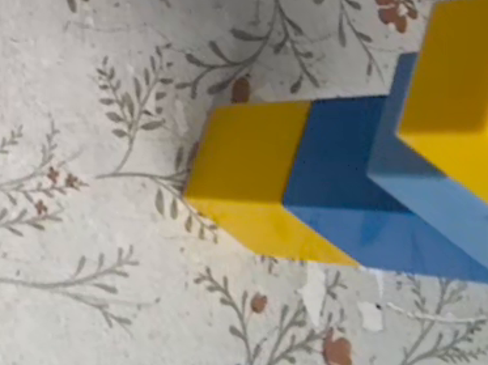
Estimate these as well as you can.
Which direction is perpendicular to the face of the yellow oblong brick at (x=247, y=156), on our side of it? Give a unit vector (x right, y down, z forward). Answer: (-0.62, -0.41, -0.67)
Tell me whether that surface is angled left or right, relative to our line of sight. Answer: Left
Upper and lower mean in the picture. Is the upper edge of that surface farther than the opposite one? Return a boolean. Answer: True
